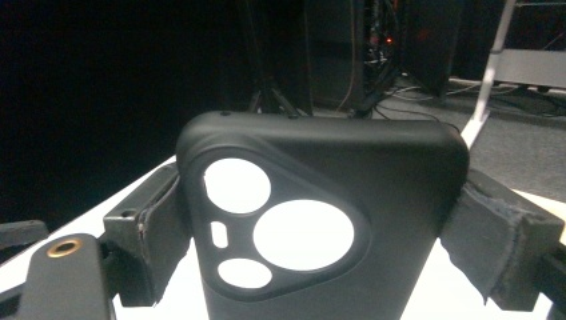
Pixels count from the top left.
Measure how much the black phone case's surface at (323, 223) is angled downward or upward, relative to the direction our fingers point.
down by 8 degrees
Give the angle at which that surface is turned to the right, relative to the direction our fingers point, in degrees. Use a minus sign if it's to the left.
-2
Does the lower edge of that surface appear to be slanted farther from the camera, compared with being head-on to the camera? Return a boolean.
true
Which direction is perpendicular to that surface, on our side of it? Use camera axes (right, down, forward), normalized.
x=-0.03, y=0.43, z=-0.90
